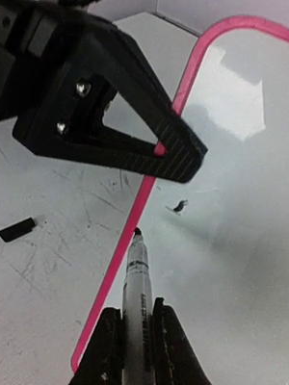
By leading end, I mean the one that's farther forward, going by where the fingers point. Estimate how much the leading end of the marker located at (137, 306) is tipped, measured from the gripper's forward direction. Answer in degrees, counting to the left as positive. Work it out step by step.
Ends: upper (136, 228); lower (139, 384)
Axis, lower to upper (right, down, forward): x=-0.03, y=-0.35, z=0.94
Fingers: x=-0.03, y=-0.54, z=0.84
Result: 0
